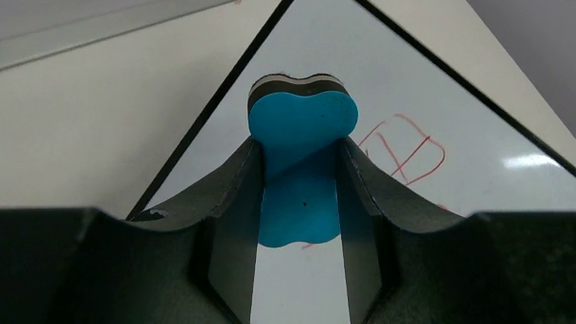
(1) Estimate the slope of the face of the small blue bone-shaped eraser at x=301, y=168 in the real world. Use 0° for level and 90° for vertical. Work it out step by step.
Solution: Normal (right, down, forward): (0.10, 0.51, -0.85)
Up: (0.41, -0.34, -0.85)
Result: 54°.
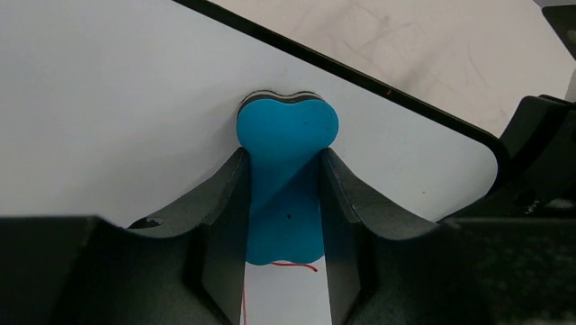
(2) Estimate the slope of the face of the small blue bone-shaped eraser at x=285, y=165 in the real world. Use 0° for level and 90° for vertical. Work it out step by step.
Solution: Normal (right, down, forward): (0.09, 0.33, -0.94)
Up: (0.22, -0.22, -0.95)
Result: 33°.
